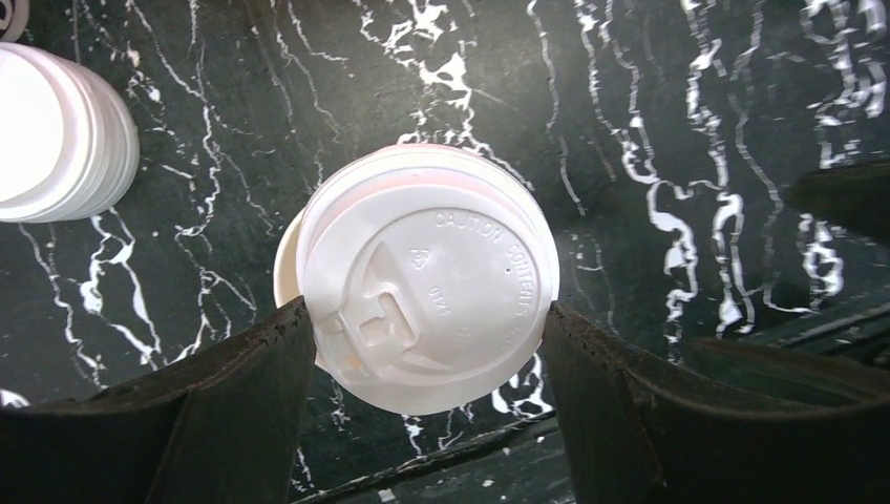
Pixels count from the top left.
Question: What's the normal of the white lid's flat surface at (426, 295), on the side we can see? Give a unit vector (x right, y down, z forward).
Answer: (0.14, 0.34, -0.93)

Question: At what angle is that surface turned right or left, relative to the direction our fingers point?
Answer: 8 deg right.

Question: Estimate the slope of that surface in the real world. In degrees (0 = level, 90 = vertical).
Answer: 9 deg.

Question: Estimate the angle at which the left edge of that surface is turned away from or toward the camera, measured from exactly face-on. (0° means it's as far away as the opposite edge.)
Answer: 7 deg toward.

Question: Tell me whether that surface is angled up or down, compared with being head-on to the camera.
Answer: Down.

